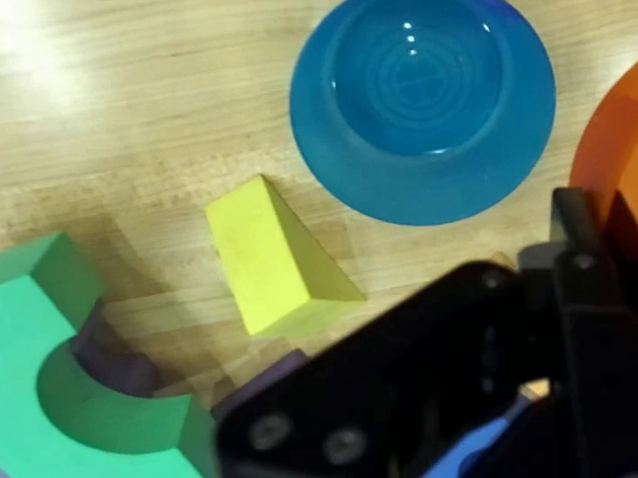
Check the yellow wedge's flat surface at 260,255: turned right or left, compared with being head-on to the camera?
left
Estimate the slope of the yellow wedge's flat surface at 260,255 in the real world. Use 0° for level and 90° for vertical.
45°
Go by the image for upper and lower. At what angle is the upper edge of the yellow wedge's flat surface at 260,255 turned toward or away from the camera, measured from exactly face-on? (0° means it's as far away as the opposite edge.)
6° away
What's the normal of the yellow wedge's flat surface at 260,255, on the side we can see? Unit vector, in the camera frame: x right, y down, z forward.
(-0.46, -0.11, -0.88)
